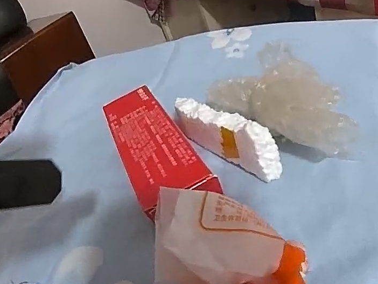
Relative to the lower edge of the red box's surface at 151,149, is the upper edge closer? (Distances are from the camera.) No
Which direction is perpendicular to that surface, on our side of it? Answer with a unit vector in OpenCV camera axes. x=-0.31, y=-0.75, z=-0.59
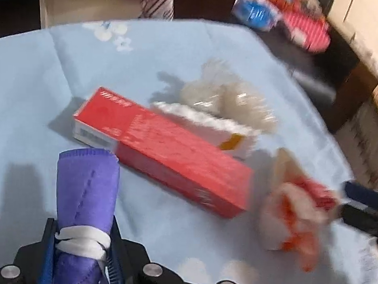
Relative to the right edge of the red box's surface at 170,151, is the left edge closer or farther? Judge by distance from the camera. Closer
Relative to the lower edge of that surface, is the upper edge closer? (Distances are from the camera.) No
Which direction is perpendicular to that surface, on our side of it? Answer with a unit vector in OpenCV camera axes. x=0.43, y=-0.55, z=-0.72
